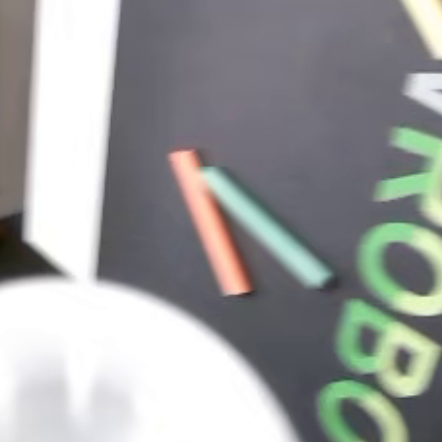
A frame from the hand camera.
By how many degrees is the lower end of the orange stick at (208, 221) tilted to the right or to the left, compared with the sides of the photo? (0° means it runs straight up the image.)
to the right by 23 degrees
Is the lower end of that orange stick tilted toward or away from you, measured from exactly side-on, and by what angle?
toward me by 2 degrees
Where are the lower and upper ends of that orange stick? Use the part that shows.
(239, 295) and (178, 150)
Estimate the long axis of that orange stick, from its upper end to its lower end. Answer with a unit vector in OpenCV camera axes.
x=0.37, y=0.93, z=-0.03
